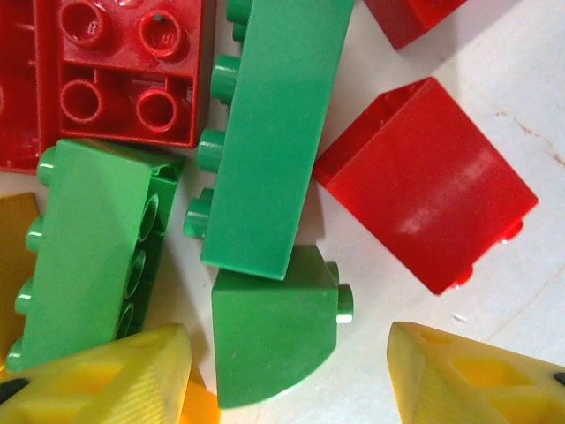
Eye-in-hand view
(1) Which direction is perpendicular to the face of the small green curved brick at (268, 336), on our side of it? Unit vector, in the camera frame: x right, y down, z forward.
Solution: x=0.07, y=0.22, z=-0.97
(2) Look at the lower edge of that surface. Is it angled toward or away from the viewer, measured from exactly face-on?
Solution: away
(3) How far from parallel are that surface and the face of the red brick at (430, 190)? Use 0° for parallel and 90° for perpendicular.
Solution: 2°
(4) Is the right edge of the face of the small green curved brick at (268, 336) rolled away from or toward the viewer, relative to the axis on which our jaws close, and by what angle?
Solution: away by 5°
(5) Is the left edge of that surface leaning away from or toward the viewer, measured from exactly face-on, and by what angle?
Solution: toward by 2°
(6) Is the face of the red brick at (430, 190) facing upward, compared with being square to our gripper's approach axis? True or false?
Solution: true
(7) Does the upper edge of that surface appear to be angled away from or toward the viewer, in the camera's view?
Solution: toward
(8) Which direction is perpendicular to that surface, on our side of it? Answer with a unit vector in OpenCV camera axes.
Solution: x=0.03, y=0.22, z=-0.97
